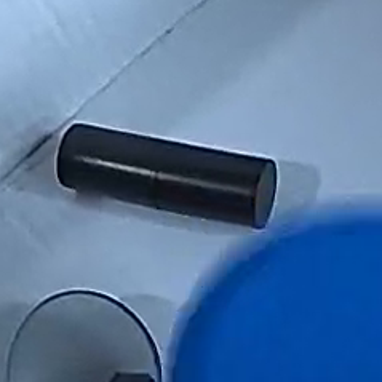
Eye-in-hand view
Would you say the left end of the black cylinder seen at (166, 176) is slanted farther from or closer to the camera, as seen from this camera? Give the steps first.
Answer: Ends: left (55, 150); right (277, 200)
Axis, right to left (right, down, forward): [-0.93, -0.21, 0.31]
Result: farther from the camera
